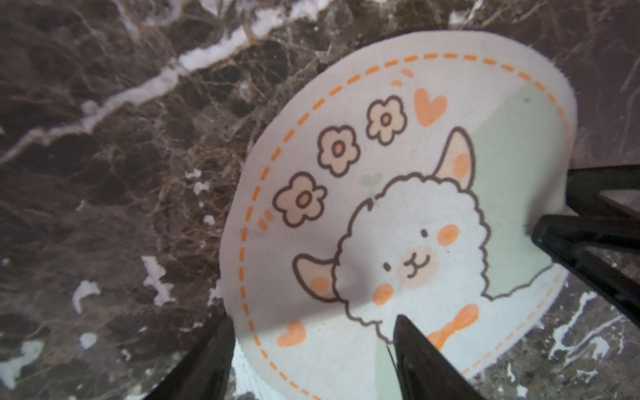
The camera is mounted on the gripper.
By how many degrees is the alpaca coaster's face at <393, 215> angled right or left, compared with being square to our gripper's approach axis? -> 13° right
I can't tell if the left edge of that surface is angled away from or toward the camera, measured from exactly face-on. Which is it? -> Toward the camera
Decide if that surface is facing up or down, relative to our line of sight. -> Down
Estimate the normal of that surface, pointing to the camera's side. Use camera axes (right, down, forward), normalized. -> [0.24, 0.23, -0.94]
